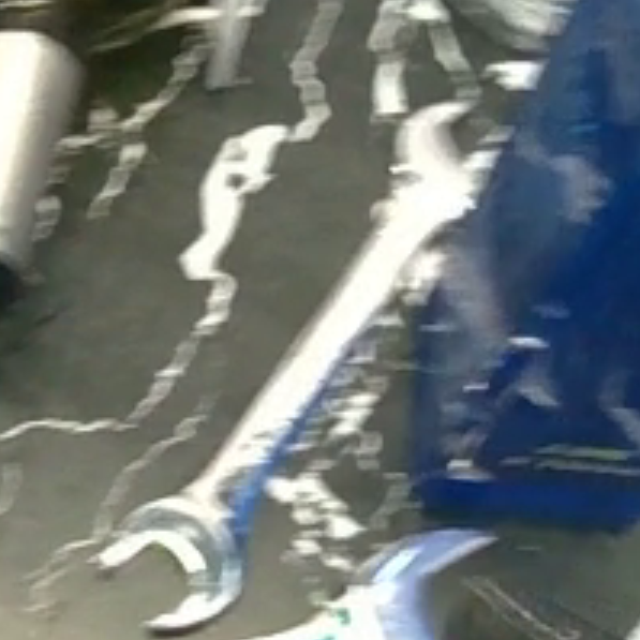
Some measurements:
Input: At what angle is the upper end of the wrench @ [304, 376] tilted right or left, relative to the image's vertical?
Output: 35° right
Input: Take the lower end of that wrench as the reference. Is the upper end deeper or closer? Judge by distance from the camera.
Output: deeper
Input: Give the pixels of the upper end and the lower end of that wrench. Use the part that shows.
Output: [480, 120] and [135, 620]
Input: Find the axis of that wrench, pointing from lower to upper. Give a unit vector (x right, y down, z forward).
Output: (0.50, -0.74, 0.45)
